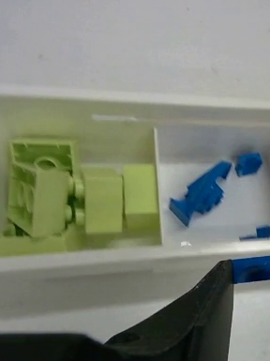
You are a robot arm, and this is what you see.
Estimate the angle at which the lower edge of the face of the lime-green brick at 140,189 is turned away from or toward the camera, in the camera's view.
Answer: 25° toward
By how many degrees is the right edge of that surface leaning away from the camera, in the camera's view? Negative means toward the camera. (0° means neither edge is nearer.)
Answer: -4
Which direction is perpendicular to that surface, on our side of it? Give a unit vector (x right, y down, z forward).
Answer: x=-0.07, y=-0.44, z=-0.90
